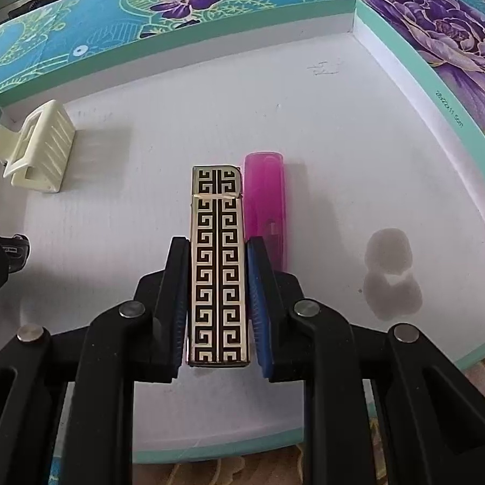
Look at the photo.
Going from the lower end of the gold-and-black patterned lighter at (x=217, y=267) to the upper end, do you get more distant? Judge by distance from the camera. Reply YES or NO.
YES
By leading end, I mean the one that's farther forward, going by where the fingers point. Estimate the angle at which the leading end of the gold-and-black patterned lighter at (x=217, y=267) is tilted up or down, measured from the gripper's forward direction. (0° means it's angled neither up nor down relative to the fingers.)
33° up
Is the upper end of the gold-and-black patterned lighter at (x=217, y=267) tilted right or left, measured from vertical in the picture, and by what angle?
1° left
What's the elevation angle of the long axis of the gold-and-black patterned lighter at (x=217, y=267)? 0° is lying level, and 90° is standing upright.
8°
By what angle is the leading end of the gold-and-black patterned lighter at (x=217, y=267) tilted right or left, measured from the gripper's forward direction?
1° left
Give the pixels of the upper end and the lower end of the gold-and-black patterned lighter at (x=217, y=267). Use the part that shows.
(x=215, y=165) and (x=219, y=367)
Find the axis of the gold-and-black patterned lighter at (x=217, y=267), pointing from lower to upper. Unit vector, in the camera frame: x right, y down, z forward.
x=-0.06, y=-0.88, z=0.47
